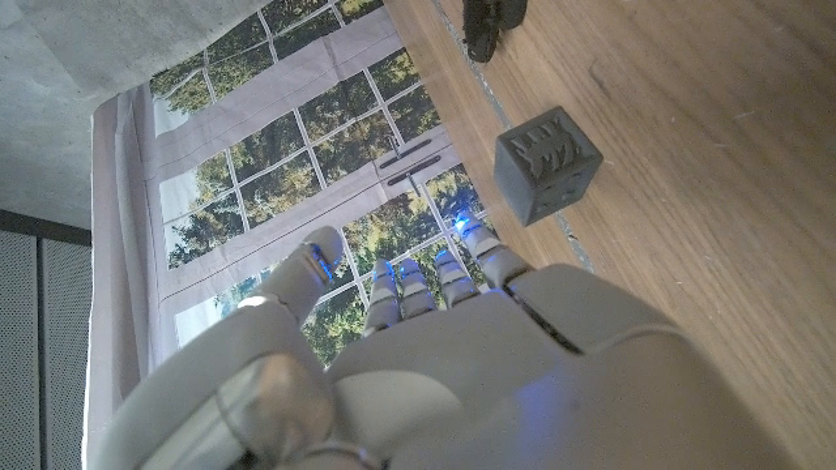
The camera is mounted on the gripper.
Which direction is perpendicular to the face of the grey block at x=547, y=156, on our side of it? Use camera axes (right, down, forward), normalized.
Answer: (-0.18, -0.40, -0.90)
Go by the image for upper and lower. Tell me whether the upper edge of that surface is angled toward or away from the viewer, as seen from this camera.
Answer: Away.
